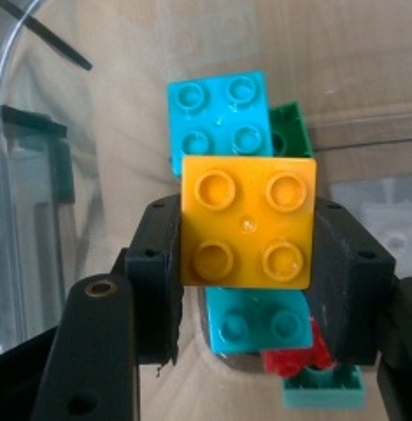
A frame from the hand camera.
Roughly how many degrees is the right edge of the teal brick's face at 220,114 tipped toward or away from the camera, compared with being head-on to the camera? Toward the camera by 5 deg.
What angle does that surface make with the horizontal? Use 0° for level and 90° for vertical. 5 deg.
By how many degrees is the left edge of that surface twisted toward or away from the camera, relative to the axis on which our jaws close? Away from the camera by 8 deg.
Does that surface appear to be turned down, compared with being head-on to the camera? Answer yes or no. No.
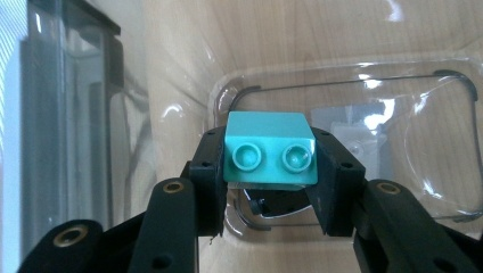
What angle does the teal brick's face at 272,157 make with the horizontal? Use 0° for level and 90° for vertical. 4 deg.
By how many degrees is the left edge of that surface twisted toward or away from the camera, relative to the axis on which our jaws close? Away from the camera by 2 deg.
